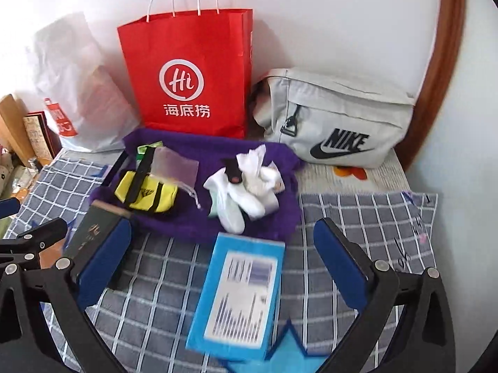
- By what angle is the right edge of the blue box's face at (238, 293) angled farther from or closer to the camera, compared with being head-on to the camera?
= Farther from the camera by 1 degree.
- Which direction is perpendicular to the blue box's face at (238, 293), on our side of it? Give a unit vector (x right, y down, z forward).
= (0.05, -0.59, -0.81)
